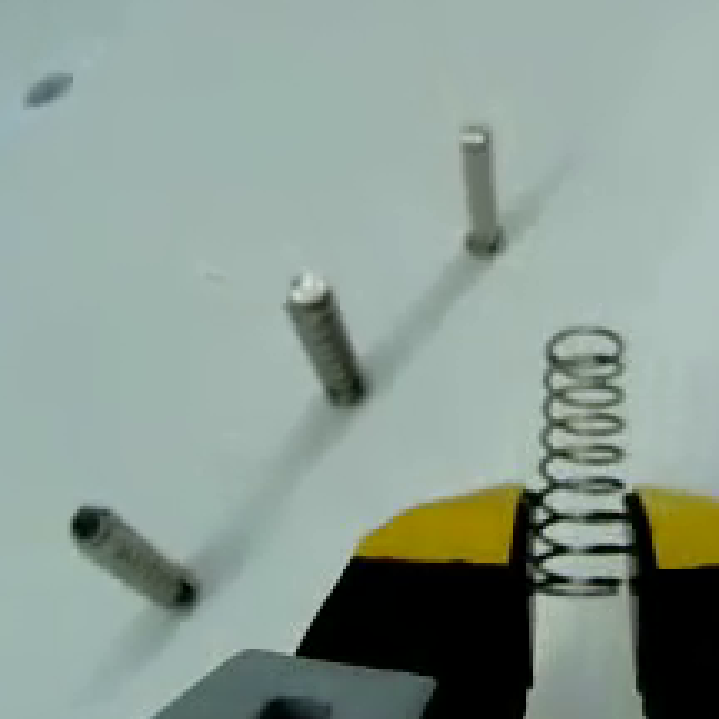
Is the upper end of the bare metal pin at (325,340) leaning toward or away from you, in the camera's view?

toward me

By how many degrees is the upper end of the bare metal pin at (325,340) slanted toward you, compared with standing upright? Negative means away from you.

-1

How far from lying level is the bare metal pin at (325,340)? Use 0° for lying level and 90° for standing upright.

89 degrees

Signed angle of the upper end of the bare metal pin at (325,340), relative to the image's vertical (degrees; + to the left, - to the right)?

23

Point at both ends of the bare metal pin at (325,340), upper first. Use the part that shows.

(299,276) and (353,403)

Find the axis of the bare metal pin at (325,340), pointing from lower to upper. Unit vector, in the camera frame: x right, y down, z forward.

(-0.22, -0.58, -0.79)

